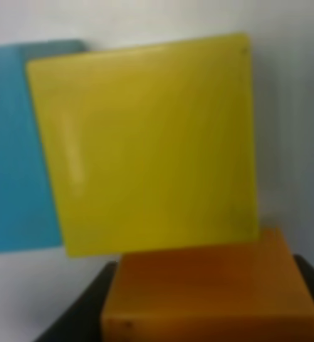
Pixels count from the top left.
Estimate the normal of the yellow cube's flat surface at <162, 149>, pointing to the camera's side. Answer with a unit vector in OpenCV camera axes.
(-0.09, 0.31, -0.95)
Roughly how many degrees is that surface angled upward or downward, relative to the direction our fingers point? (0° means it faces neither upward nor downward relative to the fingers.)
upward by 5°
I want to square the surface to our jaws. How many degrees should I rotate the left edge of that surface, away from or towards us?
turn it towards us by 3°
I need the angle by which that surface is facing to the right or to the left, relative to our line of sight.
to the left by 5°
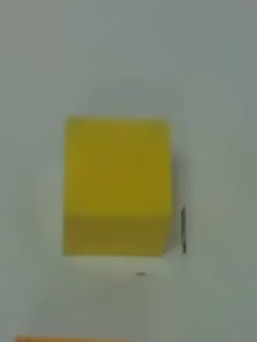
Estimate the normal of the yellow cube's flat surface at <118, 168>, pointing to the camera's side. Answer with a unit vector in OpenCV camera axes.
(0.10, -0.48, -0.87)
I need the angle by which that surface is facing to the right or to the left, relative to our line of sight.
to the right by 6°
